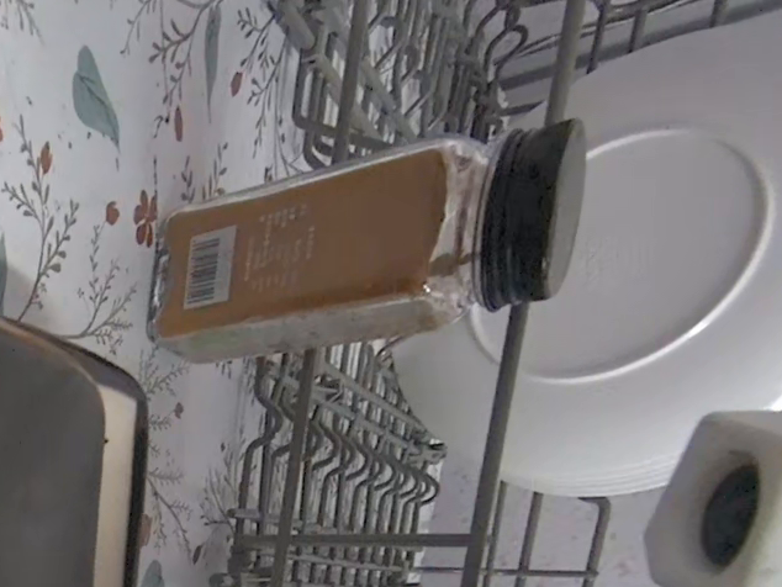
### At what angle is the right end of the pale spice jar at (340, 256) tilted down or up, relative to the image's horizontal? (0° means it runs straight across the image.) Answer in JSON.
{"direction": "up", "degrees": 11}

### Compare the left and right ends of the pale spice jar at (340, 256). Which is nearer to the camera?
right

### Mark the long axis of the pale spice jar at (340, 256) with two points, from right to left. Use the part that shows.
(578, 210) and (152, 292)

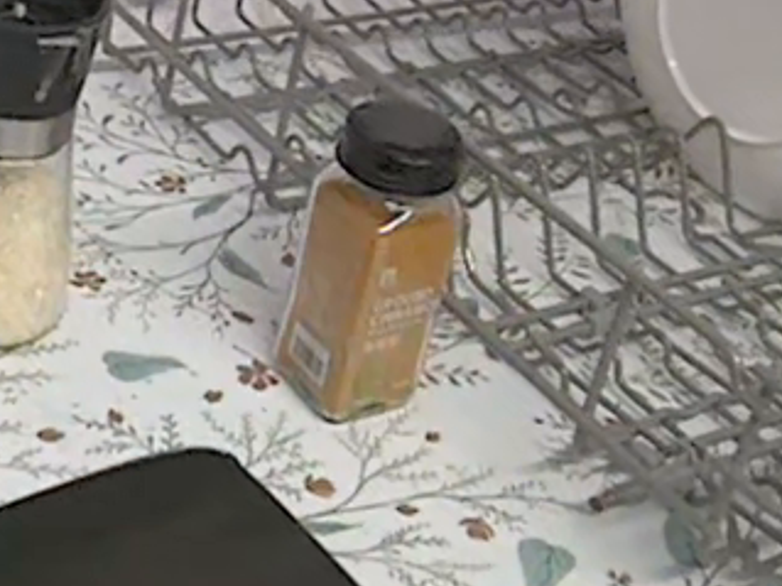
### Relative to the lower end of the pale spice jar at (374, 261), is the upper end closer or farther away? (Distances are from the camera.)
closer

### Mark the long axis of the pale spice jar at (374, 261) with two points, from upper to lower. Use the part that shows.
(409, 99) and (338, 421)

